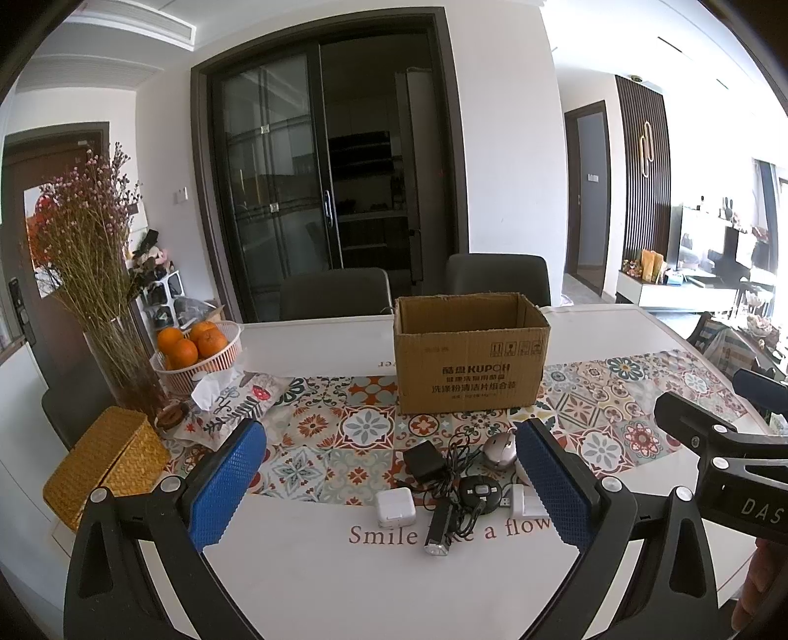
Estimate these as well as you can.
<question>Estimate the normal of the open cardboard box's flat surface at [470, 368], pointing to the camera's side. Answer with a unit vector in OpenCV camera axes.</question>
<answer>x=-0.04, y=0.45, z=-0.89</answer>
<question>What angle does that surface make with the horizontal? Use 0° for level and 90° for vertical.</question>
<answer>89 degrees.</answer>
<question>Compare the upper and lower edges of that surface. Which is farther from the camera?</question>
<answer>The lower edge.</answer>
